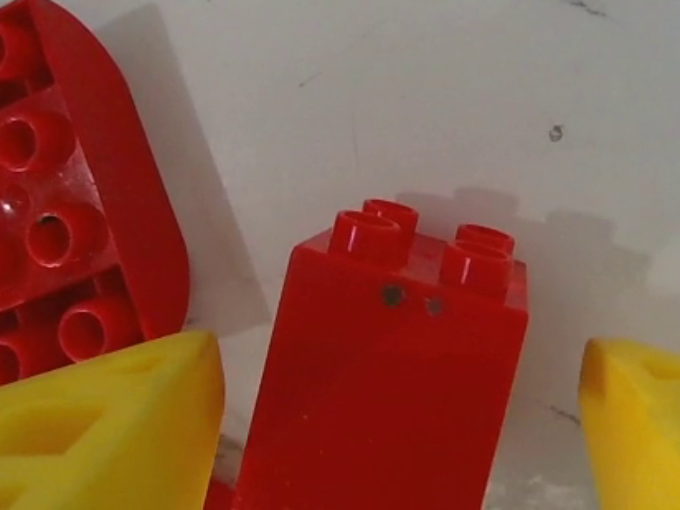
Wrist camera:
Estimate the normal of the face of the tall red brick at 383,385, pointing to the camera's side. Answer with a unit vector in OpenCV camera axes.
x=-0.23, y=0.30, z=-0.93
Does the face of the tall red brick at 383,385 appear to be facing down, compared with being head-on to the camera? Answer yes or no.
yes
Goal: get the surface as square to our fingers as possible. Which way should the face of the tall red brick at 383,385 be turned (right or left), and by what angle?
turn it 8° right
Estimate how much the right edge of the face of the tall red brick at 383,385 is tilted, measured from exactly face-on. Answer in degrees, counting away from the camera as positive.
-11
